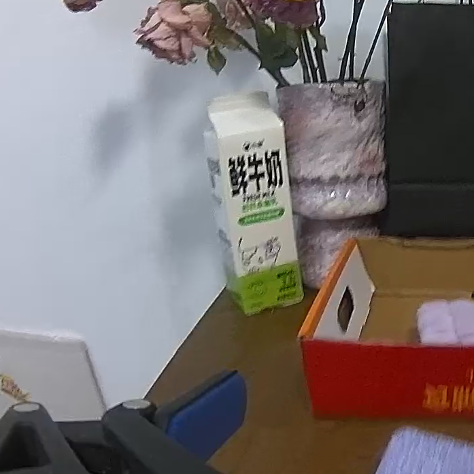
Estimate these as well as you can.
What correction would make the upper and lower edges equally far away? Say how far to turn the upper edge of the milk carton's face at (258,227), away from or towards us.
Turn it 14° away from us
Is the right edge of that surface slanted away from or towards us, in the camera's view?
Away
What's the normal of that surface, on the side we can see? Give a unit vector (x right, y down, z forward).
[0.28, 0.24, -0.93]
